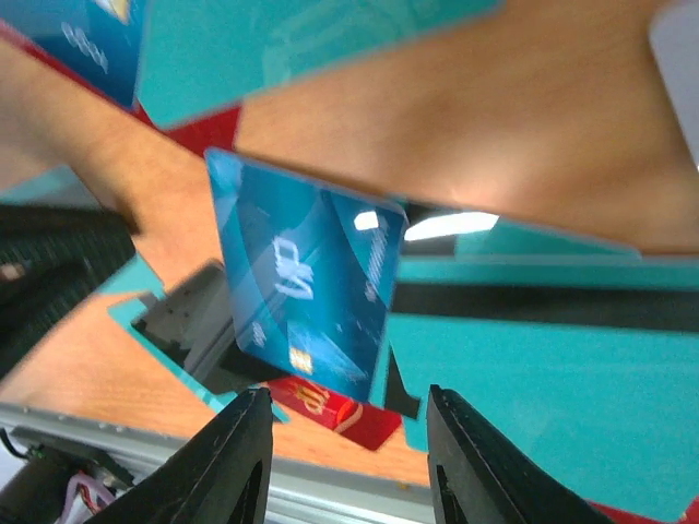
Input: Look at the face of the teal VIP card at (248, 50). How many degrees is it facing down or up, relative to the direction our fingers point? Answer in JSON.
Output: {"direction": "down", "degrees": 19}
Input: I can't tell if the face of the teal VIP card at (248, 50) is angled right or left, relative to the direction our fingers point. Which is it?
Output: left
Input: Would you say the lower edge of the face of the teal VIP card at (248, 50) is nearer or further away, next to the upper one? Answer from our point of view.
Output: further away
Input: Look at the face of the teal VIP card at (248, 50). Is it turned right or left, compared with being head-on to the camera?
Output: left
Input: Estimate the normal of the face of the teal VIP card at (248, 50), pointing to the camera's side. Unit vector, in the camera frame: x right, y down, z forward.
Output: [-0.35, 0.66, -0.66]
